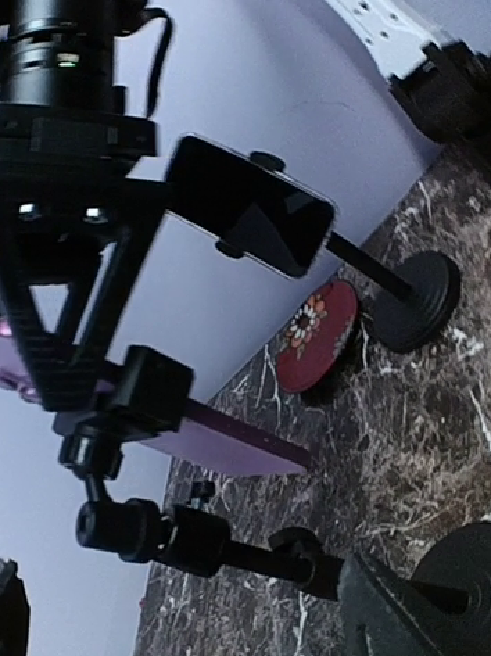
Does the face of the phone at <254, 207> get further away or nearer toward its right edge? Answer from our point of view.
Nearer

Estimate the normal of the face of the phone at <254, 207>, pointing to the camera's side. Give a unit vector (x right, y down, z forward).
(-0.31, 0.34, -0.89)

